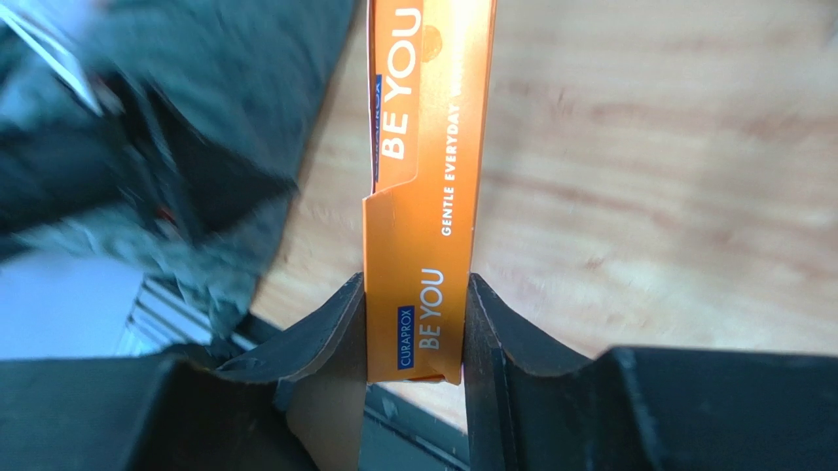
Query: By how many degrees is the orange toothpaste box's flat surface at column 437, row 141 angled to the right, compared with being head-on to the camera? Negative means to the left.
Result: -4
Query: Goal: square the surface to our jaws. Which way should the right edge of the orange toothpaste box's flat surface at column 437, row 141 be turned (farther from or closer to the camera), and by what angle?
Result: Turn it 6 degrees farther from the camera.
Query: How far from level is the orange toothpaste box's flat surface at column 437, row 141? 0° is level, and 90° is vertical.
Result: 34 degrees.
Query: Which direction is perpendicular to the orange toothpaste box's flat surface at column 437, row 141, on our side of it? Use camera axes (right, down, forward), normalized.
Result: x=-0.11, y=0.27, z=-0.96
